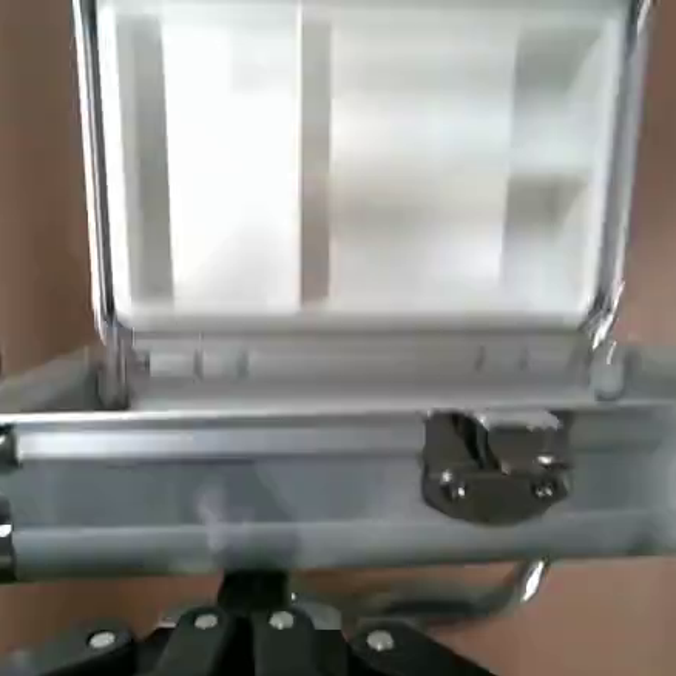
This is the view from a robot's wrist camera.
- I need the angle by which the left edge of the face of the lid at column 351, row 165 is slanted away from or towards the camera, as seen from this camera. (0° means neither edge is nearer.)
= Towards by 6°
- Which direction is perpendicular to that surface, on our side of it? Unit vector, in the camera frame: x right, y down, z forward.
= x=0.09, y=0.14, z=-0.99
